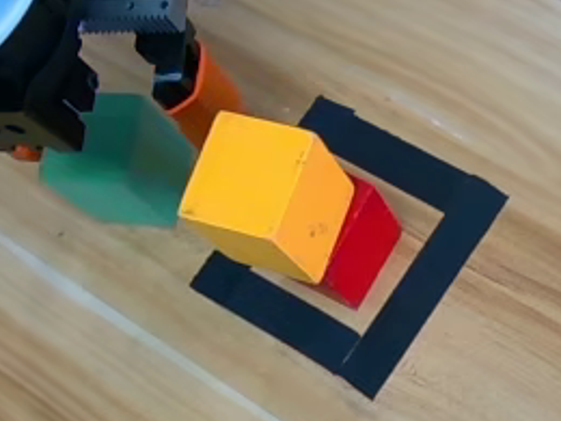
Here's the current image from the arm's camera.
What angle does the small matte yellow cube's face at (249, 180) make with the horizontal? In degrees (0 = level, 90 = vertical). 1 deg
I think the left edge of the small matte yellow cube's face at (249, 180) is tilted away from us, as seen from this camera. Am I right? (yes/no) Yes
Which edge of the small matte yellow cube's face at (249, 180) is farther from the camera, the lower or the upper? Upper
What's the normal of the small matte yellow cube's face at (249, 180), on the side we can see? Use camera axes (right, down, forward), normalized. x=-0.40, y=-0.41, z=-0.82
